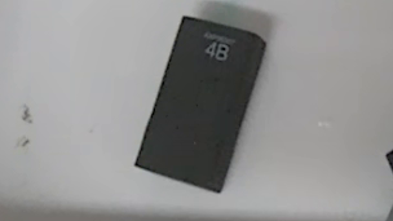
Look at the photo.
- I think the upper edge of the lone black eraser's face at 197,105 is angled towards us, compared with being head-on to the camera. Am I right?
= nope
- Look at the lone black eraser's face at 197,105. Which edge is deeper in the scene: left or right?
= left
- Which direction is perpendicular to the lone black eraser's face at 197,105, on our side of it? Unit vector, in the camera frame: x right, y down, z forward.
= [-0.36, -0.22, -0.91]
